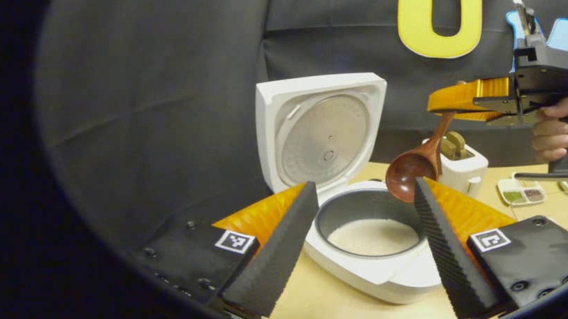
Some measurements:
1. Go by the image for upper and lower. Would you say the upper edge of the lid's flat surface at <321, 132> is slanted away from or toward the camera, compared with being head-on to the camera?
Toward the camera
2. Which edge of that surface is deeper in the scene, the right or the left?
The right edge
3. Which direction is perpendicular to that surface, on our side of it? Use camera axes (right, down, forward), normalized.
x=0.55, y=0.54, z=-0.64
